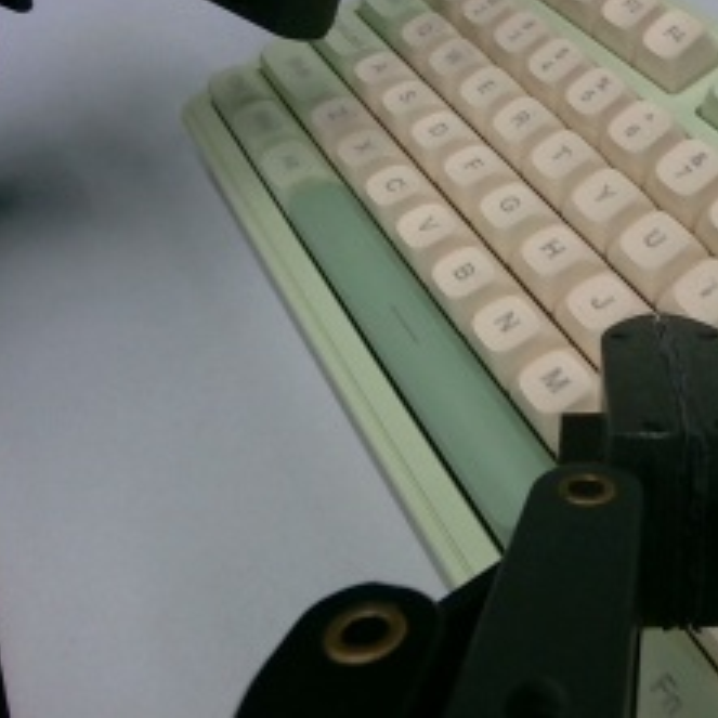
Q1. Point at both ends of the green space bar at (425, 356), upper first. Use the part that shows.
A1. (307, 187) and (537, 517)

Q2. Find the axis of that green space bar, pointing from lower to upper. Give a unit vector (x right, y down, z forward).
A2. [-0.40, -0.67, 0.63]

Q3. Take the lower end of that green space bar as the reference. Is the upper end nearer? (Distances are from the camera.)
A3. No

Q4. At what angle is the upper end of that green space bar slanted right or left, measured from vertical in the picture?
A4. 35° left

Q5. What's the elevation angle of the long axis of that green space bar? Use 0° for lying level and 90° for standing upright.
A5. 1°

